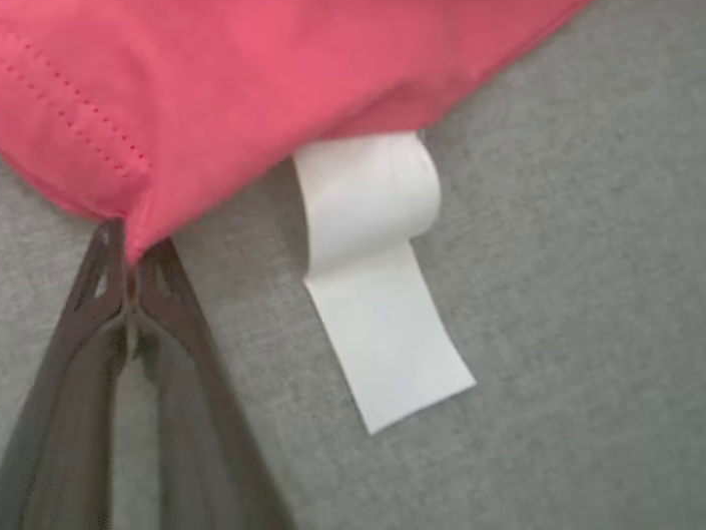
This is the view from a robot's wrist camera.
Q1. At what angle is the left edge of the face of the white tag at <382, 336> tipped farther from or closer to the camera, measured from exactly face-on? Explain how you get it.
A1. Normal (right, down, forward): [0.48, -0.03, -0.88]
Result: 31° closer to the camera

